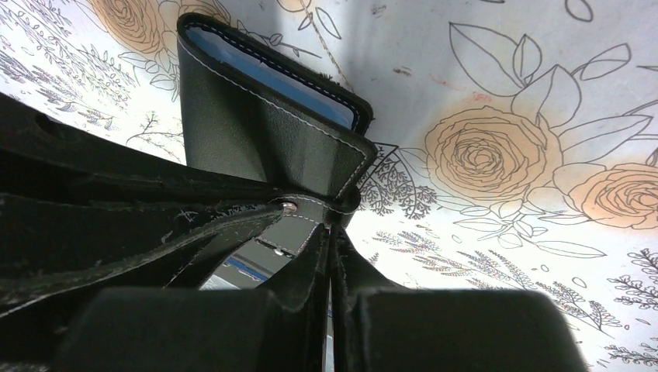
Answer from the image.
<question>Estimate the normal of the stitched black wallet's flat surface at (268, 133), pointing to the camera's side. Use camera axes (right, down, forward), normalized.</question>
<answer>[-0.42, 0.68, -0.60]</answer>
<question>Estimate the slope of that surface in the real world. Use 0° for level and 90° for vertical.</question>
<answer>1°</answer>
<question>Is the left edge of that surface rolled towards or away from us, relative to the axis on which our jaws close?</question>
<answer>away from us</answer>
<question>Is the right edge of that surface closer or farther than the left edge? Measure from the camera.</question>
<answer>closer</answer>
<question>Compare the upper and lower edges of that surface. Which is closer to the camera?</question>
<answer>the upper edge</answer>
